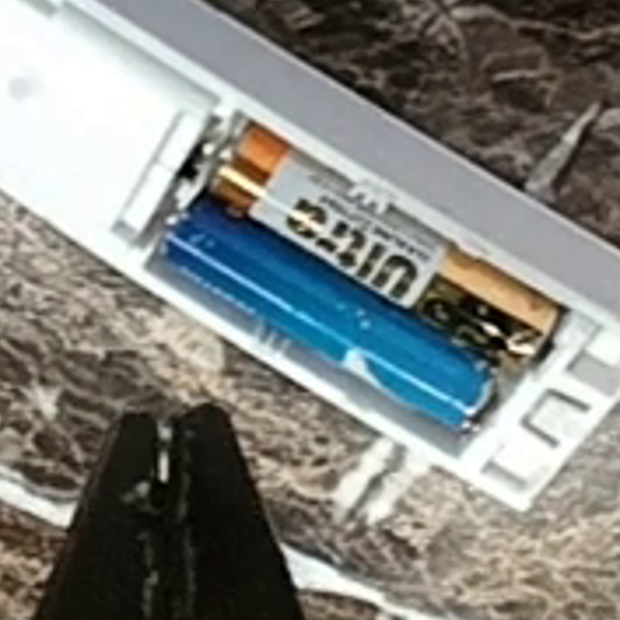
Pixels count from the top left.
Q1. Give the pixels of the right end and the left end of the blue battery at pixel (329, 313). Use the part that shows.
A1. (485, 403) and (175, 220)

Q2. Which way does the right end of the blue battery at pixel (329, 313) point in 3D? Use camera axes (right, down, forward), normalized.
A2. [0.85, 0.52, 0.03]

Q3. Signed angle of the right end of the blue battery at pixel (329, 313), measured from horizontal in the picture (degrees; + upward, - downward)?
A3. -31

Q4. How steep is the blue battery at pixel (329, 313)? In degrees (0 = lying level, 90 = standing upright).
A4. 1°.

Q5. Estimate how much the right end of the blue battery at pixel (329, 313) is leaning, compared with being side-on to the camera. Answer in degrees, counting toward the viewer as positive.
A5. -3

